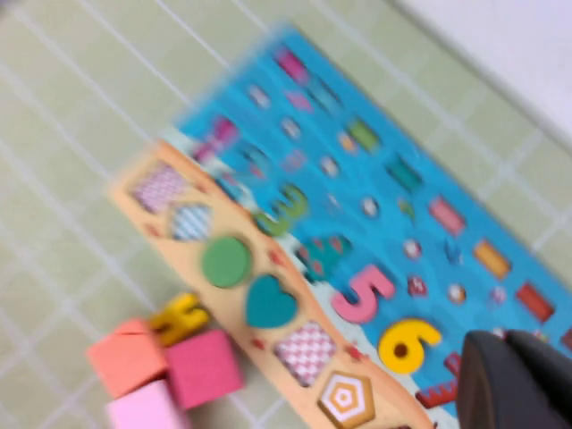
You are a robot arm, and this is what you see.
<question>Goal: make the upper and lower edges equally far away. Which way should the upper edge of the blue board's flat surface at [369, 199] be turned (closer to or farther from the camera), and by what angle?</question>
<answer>Turn it closer to the camera by 15°.</answer>
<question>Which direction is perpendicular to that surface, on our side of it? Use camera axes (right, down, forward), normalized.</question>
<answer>[-0.05, -0.23, -0.97]</answer>
